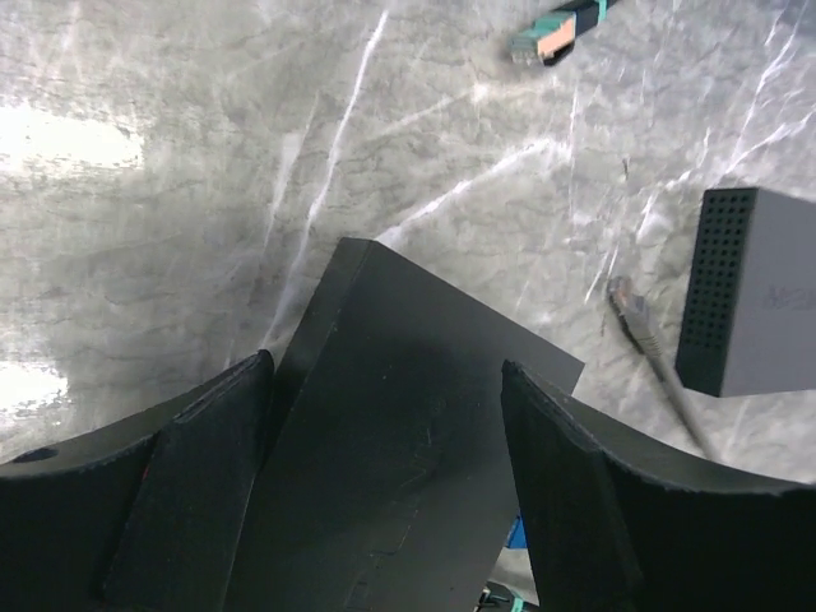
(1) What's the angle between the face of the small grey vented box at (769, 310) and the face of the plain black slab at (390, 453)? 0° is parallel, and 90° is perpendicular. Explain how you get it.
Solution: Normal (right, down, forward): x=0.47, y=0.16, z=-0.87
Other normal: x=0.49, y=0.14, z=-0.86
Result: 2°
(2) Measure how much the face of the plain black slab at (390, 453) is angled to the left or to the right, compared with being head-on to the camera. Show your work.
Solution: Normal (right, down, forward): x=0.49, y=0.14, z=-0.86
Result: 30° right
